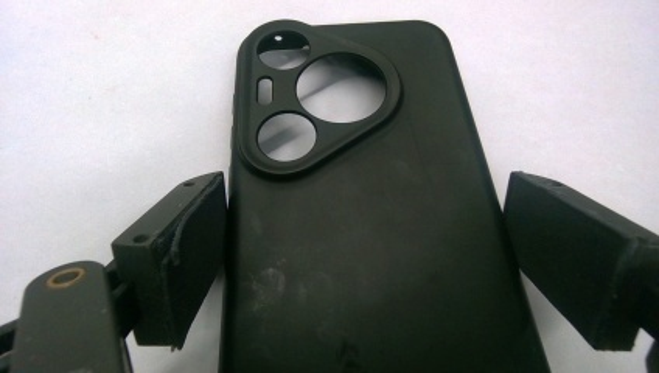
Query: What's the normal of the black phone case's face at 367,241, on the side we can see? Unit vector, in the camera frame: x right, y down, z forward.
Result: [-0.01, -0.40, -0.92]
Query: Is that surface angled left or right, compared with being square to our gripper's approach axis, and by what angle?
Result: Left by 1 degree
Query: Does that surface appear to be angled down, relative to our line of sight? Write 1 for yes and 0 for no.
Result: 0
